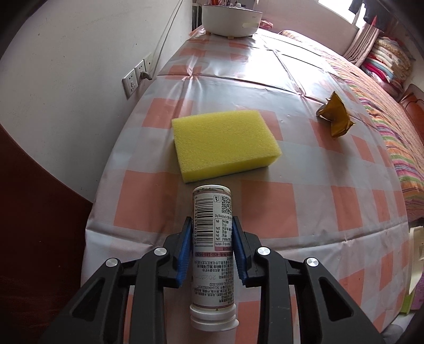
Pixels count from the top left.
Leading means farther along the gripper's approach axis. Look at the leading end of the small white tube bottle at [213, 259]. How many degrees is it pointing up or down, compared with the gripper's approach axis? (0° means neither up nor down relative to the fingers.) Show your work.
Ends: upper [213, 184]; lower [213, 331]
Axis, lower to upper (right, down, forward): (0.00, -0.89, 0.45)
Fingers: (-0.01, -0.22, 0.98)
Result: 50° up

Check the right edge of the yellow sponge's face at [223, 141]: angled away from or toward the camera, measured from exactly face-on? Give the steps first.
Normal (right, down, forward): (0.09, -0.42, -0.90)
Result: Away

